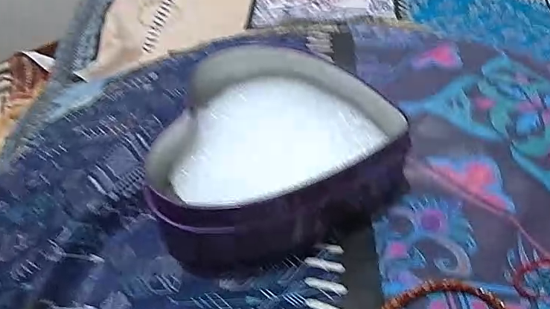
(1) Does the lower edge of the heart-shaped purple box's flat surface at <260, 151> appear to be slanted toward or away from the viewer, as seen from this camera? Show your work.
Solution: Normal (right, down, forward): [-0.09, -0.74, -0.67]
Result: Toward
